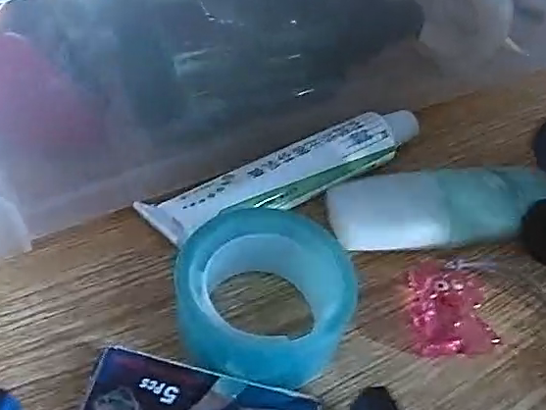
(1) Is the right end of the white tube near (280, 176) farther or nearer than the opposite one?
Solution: farther
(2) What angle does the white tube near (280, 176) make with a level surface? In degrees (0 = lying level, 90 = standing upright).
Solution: 3°
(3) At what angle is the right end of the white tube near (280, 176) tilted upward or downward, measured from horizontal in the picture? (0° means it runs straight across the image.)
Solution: 21° up
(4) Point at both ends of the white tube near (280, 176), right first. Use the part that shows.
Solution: (418, 124) and (142, 229)
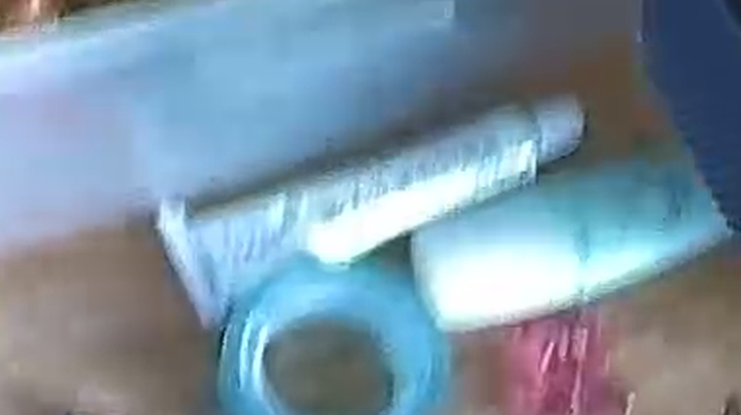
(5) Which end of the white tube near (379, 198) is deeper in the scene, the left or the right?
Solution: right
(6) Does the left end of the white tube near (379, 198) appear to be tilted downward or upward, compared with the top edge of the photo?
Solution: down
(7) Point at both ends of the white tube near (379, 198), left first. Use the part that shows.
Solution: (170, 267) and (583, 115)
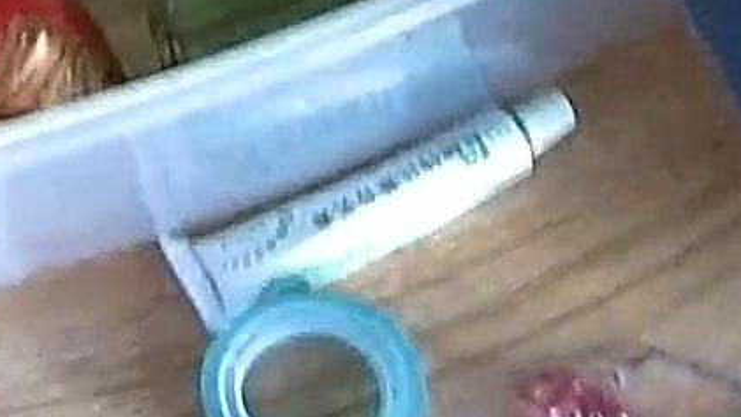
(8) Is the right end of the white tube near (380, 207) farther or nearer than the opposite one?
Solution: farther
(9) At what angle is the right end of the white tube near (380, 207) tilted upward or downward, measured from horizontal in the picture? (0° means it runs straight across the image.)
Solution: 25° up
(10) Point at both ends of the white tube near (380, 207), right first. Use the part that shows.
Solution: (572, 107) and (181, 293)
